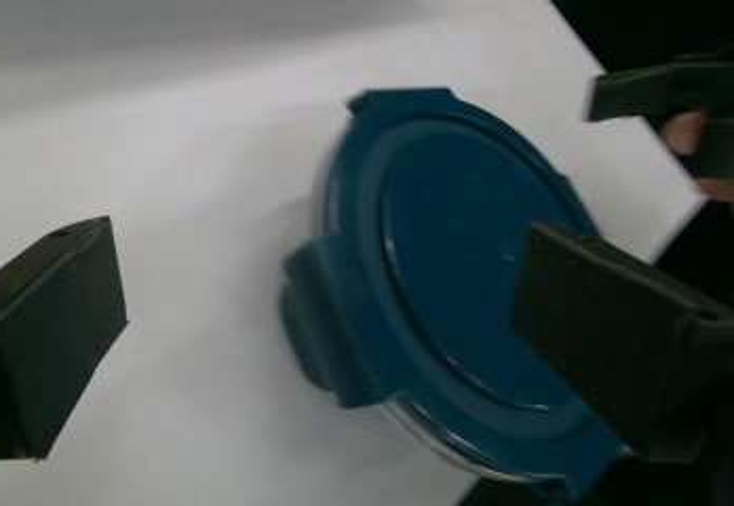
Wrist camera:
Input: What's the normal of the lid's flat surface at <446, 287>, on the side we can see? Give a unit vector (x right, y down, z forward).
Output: x=0.54, y=-0.38, z=-0.76
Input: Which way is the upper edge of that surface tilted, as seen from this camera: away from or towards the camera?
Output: Away from the camera.
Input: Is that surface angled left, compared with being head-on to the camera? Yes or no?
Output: No.
